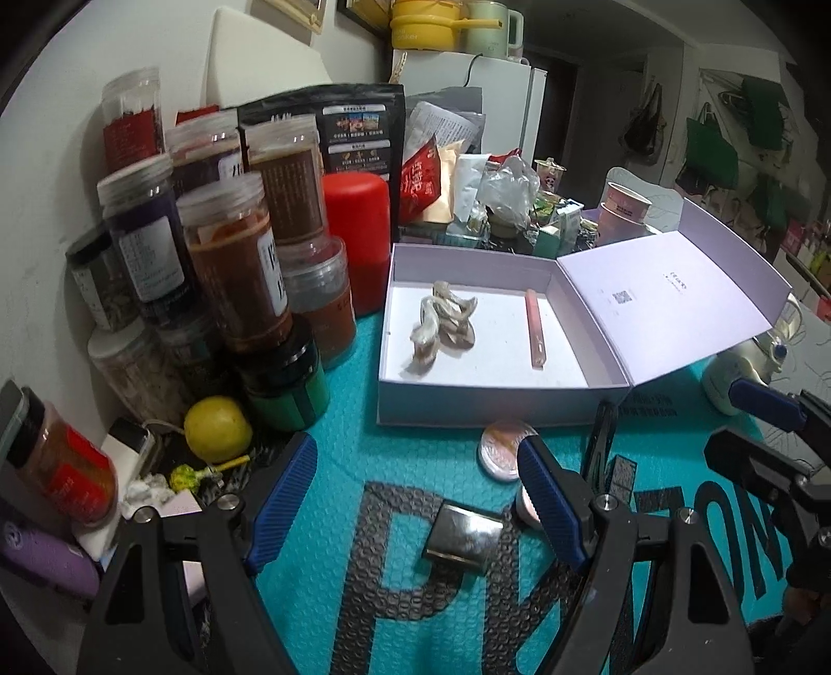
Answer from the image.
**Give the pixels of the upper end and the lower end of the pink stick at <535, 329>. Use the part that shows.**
<530, 289> and <539, 369>

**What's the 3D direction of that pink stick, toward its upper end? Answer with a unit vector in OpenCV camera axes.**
[0.20, -0.67, 0.72]

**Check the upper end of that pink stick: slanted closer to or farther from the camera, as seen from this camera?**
Farther.

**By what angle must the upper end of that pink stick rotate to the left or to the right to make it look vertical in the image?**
Turn it 7 degrees right.

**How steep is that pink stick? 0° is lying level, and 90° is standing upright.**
2 degrees.

